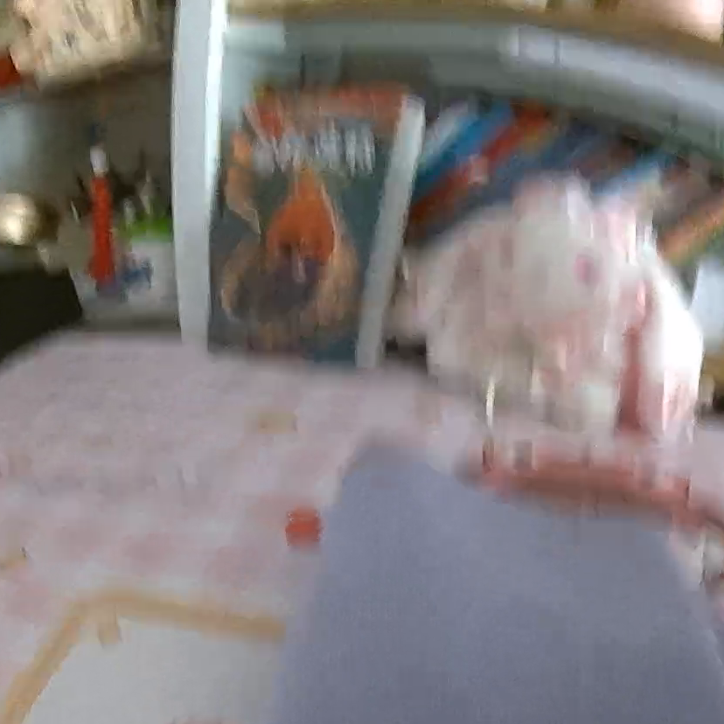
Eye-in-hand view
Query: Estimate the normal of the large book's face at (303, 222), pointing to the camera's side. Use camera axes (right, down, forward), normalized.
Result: [-0.51, 0.05, -0.86]
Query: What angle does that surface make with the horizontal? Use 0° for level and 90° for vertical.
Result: 75°
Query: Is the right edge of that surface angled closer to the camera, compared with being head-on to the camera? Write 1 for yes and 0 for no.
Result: 1
